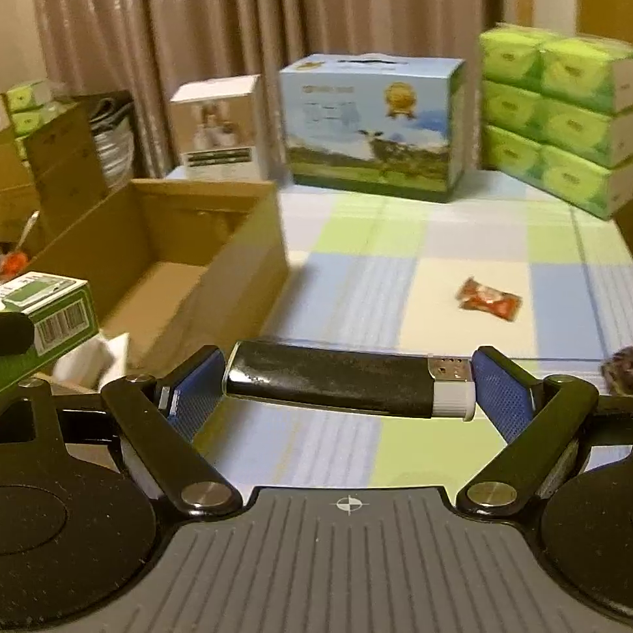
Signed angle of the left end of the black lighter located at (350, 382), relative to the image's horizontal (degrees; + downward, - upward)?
-5
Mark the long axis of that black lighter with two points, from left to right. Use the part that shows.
(224, 367) and (477, 390)
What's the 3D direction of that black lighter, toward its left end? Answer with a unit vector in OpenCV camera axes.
(-0.99, -0.09, 0.12)
